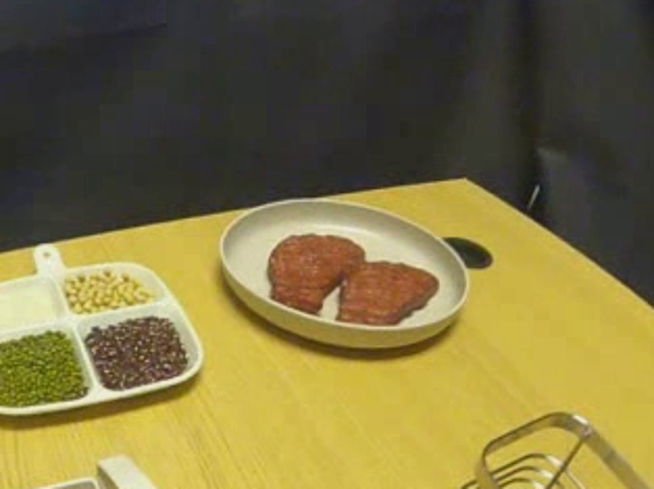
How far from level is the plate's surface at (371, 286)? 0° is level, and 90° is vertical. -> 5°
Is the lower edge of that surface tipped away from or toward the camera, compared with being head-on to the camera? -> toward the camera
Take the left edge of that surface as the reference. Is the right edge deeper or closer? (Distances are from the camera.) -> deeper
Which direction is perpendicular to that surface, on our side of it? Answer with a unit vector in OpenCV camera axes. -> x=0.14, y=-0.84, z=-0.52
